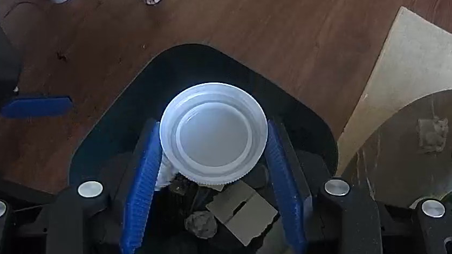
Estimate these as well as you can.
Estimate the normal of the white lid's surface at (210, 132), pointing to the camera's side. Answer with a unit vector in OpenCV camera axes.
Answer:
x=-0.04, y=-0.15, z=-0.99
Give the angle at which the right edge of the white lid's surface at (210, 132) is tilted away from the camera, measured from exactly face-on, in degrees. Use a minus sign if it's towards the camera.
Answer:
-5
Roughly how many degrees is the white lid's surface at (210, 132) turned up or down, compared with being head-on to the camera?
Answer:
7° up
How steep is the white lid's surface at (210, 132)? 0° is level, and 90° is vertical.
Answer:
7°
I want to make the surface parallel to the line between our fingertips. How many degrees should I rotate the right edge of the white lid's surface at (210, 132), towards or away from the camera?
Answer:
Turn it 5° away from the camera
